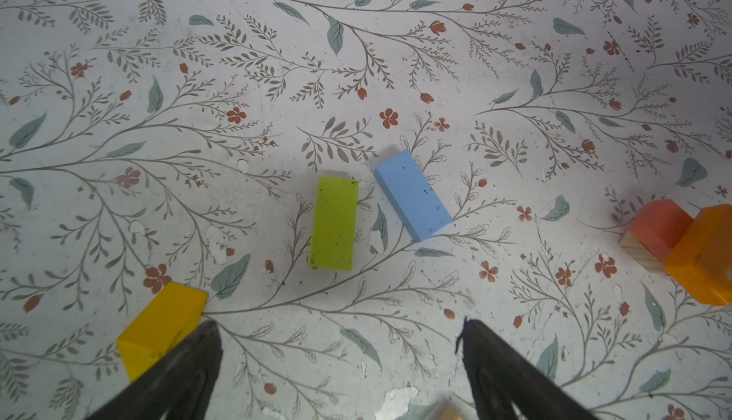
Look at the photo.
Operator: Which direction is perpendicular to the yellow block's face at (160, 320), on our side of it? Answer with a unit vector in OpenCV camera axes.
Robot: (0.22, -0.82, -0.53)
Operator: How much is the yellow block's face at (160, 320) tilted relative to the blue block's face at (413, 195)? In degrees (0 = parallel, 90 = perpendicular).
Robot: 46 degrees
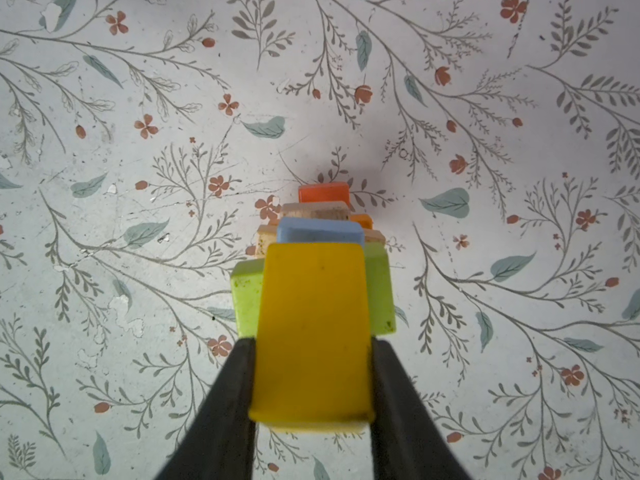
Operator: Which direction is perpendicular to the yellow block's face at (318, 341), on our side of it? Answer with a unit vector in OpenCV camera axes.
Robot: (-0.01, -0.50, -0.86)
